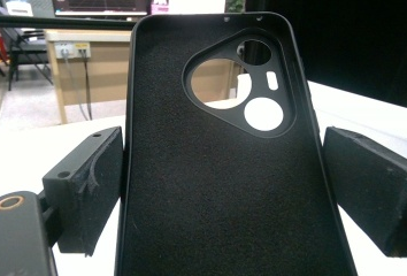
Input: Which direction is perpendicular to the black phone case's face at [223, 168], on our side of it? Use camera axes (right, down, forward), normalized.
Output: [0.05, -0.34, -0.94]
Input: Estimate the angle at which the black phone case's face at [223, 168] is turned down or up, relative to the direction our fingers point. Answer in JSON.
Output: {"direction": "up", "degrees": 37}
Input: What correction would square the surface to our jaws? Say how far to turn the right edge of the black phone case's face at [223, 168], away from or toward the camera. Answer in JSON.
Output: {"turn": "toward", "degrees": 1}
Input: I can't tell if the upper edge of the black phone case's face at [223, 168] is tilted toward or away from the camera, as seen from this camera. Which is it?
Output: Away
